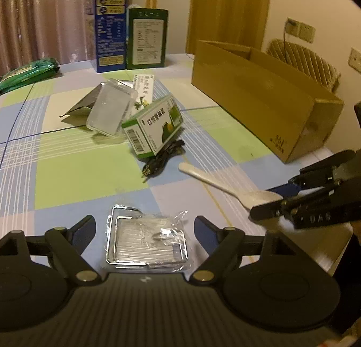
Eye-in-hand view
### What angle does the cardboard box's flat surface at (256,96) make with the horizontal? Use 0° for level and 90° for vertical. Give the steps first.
Normal (right, down, forward): [-0.88, 0.27, -0.39]
Up: [0.17, -0.67, -0.72]
Result: 87°

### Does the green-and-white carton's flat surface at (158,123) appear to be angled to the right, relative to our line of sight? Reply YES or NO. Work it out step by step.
Normal (right, down, forward): [0.85, -0.09, -0.51]
Result: YES

